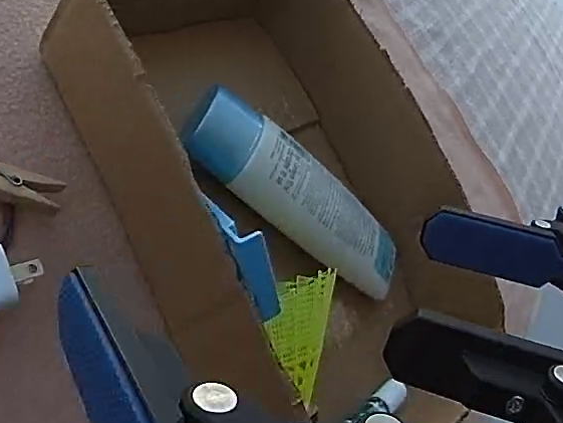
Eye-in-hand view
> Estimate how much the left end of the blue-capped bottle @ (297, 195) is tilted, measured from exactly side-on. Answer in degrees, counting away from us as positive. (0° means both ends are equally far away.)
-24
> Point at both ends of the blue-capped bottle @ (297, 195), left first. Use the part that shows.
(193, 109) and (395, 284)
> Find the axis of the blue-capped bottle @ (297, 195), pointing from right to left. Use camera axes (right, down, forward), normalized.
(-0.72, -0.58, -0.39)
